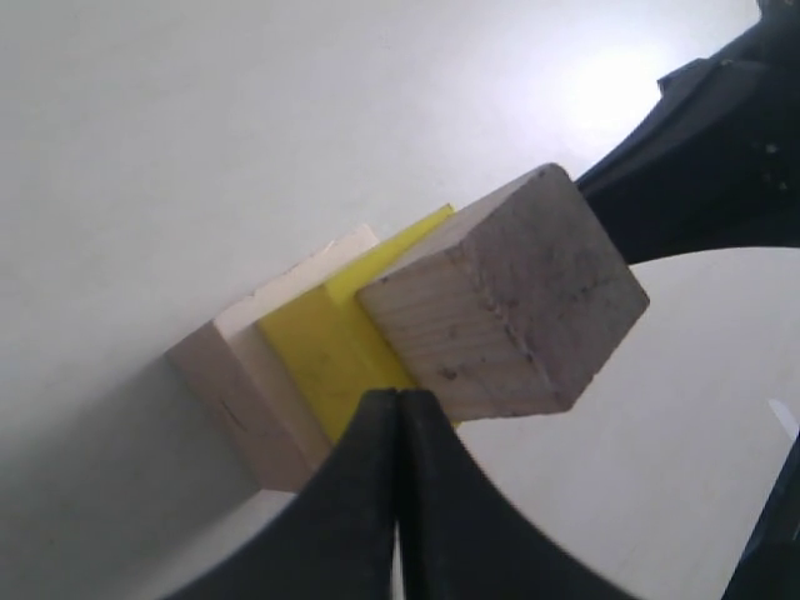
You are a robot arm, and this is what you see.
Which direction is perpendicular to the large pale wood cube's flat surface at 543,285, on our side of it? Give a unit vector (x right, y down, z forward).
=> x=0.49, y=-0.21, z=-0.84
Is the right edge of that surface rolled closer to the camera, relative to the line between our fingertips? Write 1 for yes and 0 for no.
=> 0
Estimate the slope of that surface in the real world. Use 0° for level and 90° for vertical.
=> 1 degree
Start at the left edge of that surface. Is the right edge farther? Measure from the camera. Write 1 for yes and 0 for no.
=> 1
